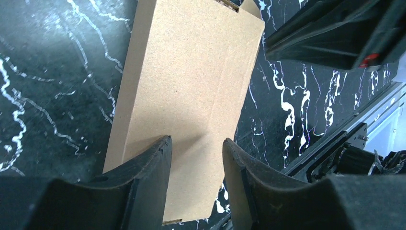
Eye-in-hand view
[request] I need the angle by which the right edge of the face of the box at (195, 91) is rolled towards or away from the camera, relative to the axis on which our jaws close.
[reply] 29° away from the camera.
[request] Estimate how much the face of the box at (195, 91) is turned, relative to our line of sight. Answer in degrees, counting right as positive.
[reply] 28
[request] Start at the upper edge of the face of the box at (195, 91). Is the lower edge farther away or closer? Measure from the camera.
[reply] Farther away.
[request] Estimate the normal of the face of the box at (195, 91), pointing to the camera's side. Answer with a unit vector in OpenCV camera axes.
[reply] [0.50, 0.25, -0.83]
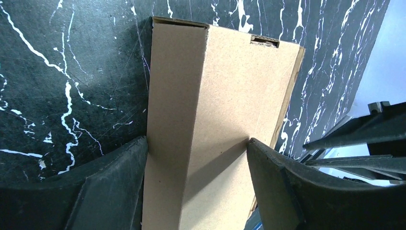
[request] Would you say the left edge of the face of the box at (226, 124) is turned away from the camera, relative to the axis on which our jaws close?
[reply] No.
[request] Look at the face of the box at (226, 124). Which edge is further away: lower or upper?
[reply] The lower edge.
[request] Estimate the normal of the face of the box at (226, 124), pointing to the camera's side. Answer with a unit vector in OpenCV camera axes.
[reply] [0.65, 0.35, -0.67]
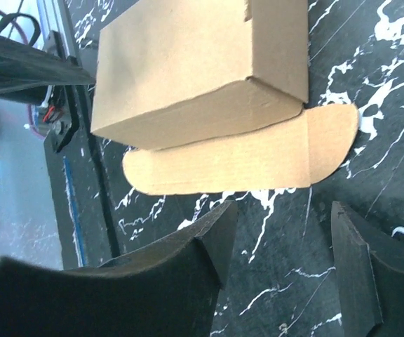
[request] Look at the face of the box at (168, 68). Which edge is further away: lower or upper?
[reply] The upper edge.
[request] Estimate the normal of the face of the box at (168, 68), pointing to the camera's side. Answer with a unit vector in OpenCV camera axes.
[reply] [-0.78, -0.10, -0.62]
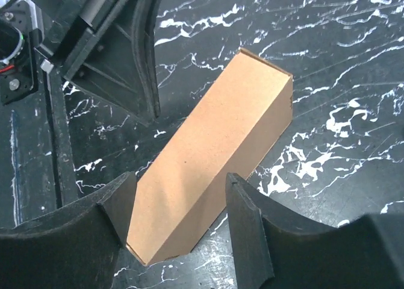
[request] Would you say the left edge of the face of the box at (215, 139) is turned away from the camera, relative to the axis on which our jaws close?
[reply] Yes.
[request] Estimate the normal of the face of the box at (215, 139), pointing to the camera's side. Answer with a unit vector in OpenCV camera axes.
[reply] [-0.29, -0.25, -0.92]
